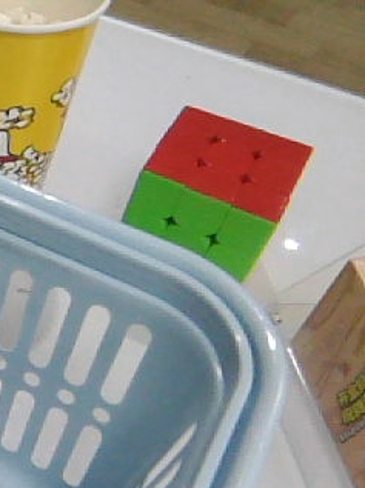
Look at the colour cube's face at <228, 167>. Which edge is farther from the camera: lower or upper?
upper

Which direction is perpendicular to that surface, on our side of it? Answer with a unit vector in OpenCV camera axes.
x=0.29, y=-0.71, z=-0.64

